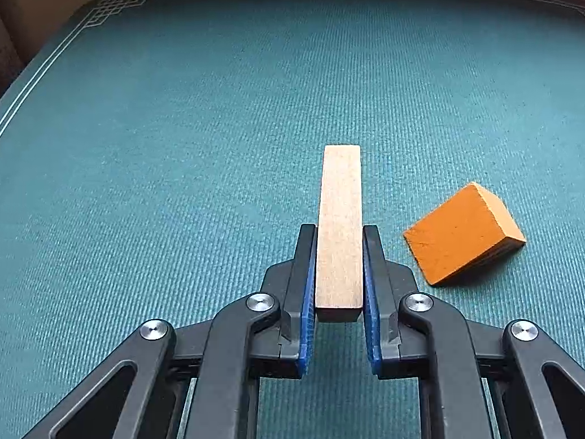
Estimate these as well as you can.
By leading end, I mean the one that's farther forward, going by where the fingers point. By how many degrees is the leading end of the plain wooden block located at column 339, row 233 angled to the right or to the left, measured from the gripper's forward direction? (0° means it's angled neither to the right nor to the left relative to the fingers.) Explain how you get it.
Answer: Ends: upper column 341, row 145; lower column 336, row 322
Axis, lower to upper (right, down, forward): (0.10, -0.87, 0.49)
Fingers: (0.10, -0.46, 0.88)
Result: 2 deg right
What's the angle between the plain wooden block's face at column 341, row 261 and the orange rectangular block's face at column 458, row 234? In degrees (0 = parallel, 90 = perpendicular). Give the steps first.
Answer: Normal (right, down, forward): (-0.02, -0.47, -0.88)
Other normal: (-0.76, -0.21, -0.62)
Result: 49 deg
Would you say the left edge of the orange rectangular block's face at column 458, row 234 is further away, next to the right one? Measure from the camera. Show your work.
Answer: Normal (right, down, forward): (-0.76, -0.21, -0.62)
Result: Yes
